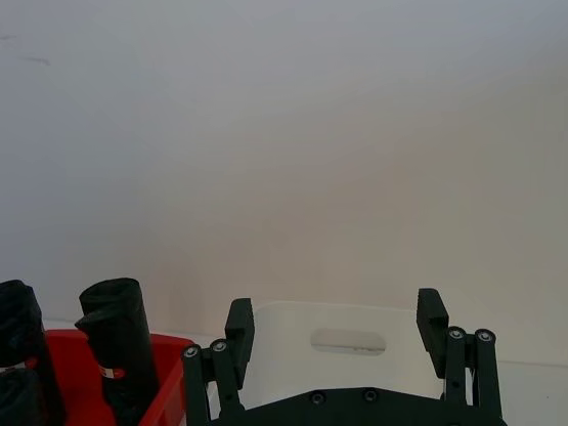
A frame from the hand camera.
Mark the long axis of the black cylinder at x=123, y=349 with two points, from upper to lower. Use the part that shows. x=110, y=279 and x=137, y=424
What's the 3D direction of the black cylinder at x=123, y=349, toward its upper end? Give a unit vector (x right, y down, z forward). (-0.04, -0.93, -0.36)
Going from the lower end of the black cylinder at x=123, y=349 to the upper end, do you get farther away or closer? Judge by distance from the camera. closer
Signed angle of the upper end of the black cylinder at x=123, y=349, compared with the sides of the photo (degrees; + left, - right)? 11
